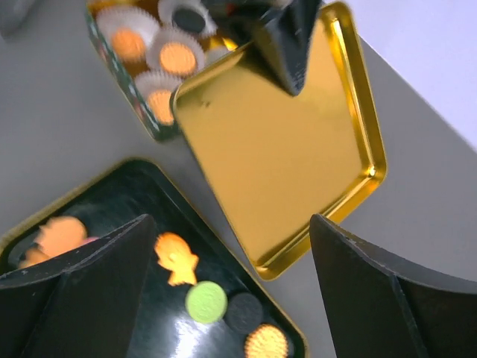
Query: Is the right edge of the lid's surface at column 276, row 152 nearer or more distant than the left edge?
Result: More distant.
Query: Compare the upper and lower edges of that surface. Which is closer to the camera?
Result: The upper edge.
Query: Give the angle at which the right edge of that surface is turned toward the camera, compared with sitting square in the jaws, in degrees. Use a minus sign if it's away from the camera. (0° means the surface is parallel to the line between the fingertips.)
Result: -30
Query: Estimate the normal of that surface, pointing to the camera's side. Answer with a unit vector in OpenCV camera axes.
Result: [0.51, 0.23, -0.83]
